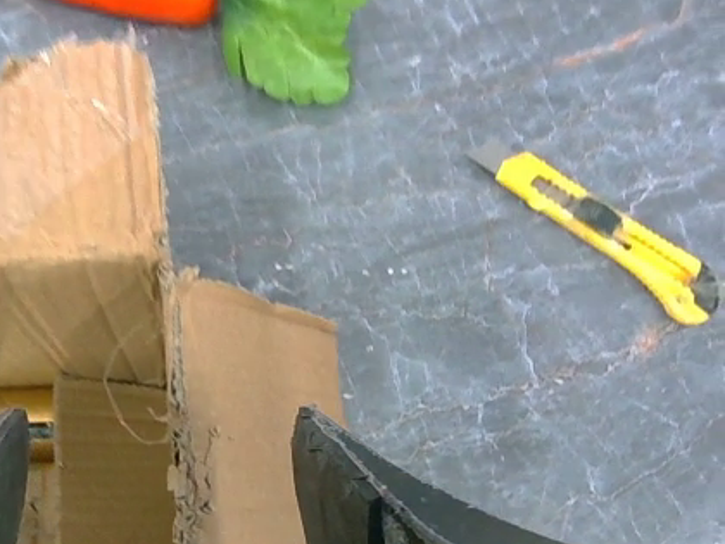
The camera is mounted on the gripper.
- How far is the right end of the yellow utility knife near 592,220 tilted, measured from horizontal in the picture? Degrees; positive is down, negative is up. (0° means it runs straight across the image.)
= 34
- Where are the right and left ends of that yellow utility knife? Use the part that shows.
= 722,306 and 477,143
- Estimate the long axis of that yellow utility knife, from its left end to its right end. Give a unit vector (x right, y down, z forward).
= x=0.79, y=0.61, z=-0.06
